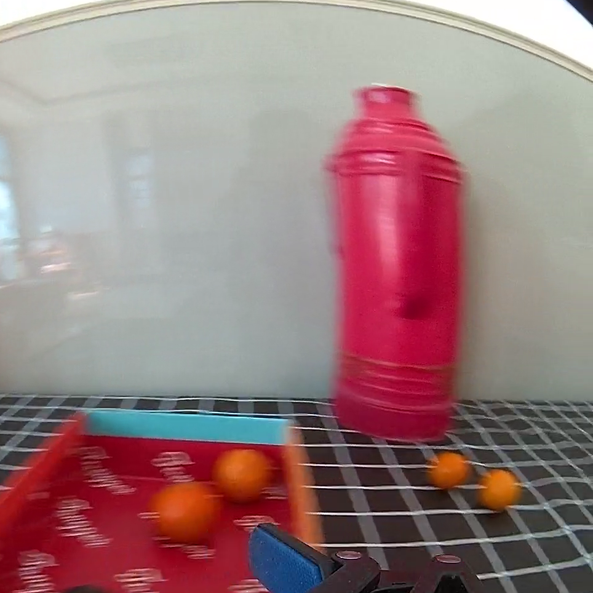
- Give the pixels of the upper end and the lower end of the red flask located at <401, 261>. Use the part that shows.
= <385, 87> and <386, 437>
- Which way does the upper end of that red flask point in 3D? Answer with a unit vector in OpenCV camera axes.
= x=0.02, y=-0.99, z=-0.12
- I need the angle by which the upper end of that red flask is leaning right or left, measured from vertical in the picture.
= 0°.
